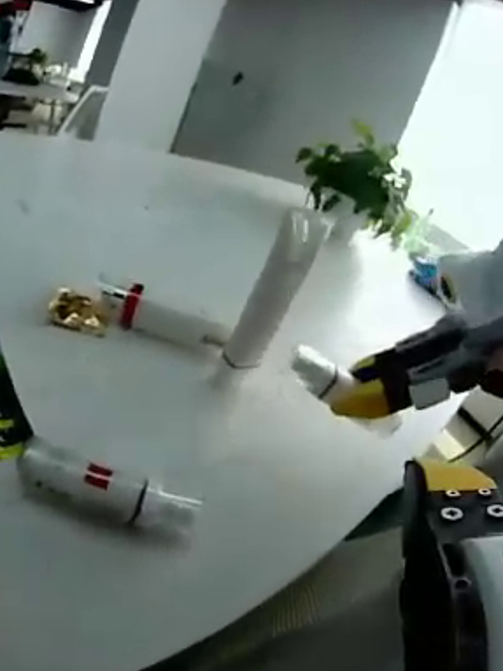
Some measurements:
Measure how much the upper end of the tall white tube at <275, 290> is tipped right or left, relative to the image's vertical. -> right by 27°
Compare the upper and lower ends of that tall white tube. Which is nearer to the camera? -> the upper end
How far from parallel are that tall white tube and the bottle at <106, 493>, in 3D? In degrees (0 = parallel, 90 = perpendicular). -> 89°
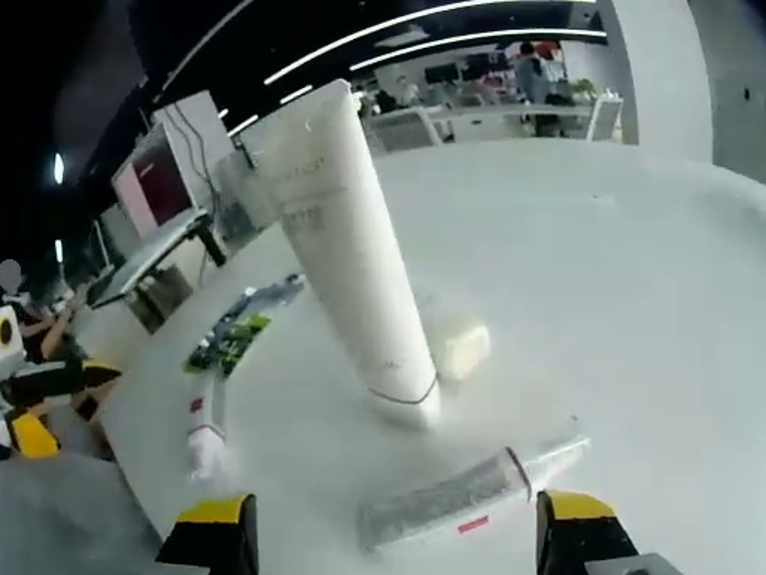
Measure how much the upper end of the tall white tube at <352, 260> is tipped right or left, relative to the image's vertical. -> left by 21°
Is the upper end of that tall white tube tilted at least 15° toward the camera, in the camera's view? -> yes
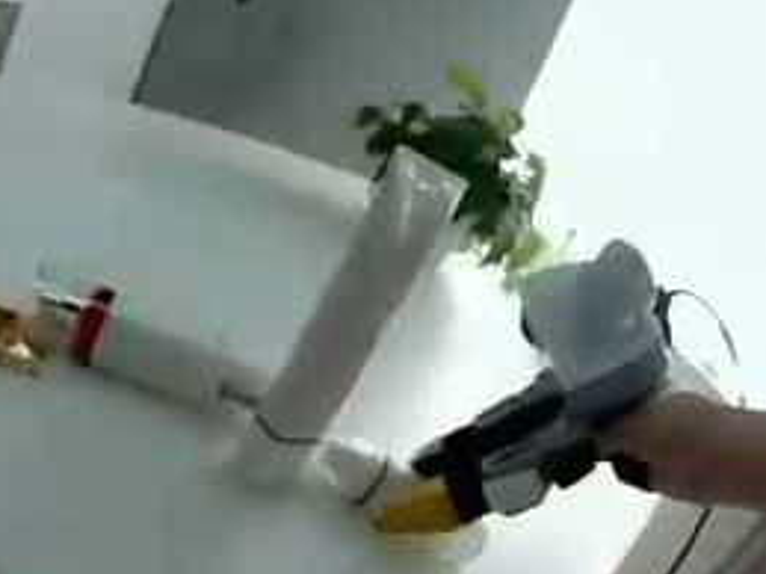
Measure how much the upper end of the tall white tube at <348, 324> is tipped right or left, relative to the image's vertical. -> right by 30°
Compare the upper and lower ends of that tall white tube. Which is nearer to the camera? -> the upper end
